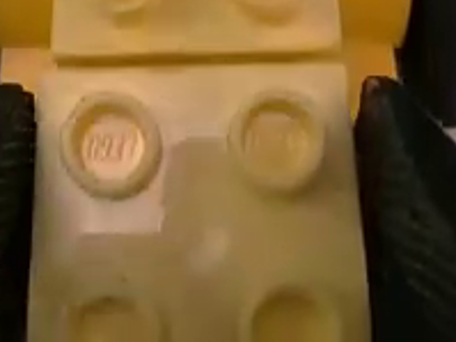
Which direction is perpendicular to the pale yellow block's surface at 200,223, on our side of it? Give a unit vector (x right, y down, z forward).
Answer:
x=0.00, y=-0.13, z=-0.99
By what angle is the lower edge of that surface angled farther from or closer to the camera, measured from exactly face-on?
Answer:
5 deg closer to the camera
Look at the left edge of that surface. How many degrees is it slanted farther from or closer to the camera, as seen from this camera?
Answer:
2 deg farther from the camera
